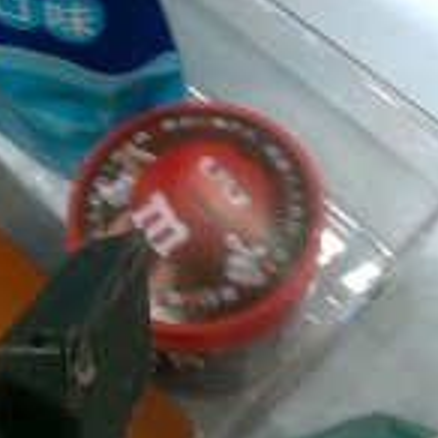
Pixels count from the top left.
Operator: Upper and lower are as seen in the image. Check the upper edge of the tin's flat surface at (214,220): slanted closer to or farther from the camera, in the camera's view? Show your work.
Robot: Normal (right, down, forward): [-0.07, -0.41, -0.91]
Result: Farther from the camera.
